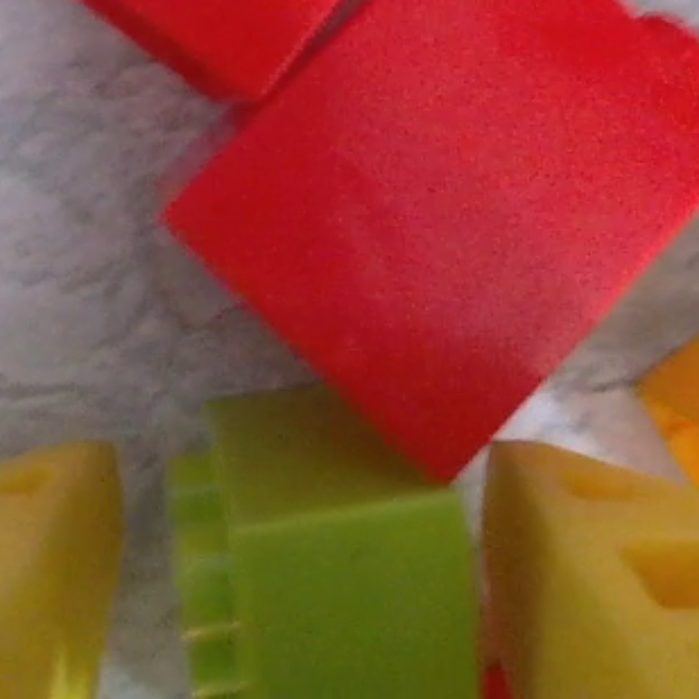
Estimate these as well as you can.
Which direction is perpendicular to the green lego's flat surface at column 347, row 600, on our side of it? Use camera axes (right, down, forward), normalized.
x=0.22, y=0.27, z=-0.94
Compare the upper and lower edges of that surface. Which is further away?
Lower.
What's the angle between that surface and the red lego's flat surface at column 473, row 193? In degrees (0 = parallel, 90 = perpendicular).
1 degree.
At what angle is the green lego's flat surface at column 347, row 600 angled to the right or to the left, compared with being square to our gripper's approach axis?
Right by 10 degrees.
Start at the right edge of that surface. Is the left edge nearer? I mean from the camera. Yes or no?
Yes.
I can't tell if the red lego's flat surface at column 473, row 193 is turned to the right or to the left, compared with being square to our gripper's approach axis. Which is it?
Right.
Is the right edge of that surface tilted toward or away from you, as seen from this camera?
Away.
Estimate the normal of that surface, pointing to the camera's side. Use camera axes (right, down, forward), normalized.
x=0.22, y=0.25, z=-0.94
